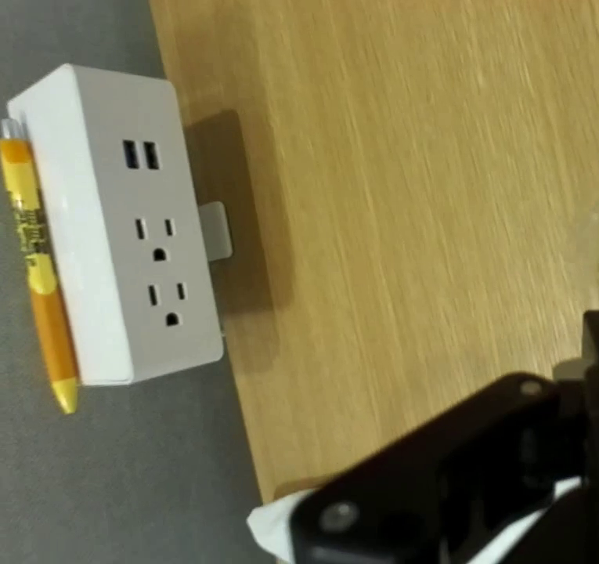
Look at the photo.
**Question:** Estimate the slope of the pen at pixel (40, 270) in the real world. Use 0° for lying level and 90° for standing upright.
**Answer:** 0 deg

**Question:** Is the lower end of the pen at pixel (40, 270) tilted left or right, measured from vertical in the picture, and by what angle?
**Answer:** right by 12 deg

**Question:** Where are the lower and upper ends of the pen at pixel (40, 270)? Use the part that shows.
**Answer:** (70, 413) and (9, 118)

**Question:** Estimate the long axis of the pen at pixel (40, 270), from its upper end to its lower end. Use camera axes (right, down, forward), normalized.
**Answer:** [0.18, 0.98, -0.04]

